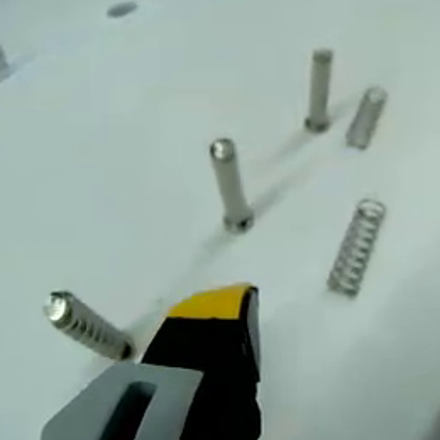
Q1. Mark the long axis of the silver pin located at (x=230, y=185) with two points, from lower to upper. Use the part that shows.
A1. (x=242, y=232) and (x=220, y=139)

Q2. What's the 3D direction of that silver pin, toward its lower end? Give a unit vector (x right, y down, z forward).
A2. x=0.17, y=0.53, z=0.83

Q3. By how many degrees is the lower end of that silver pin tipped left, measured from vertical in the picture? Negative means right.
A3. -13

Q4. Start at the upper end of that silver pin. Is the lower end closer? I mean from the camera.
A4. no

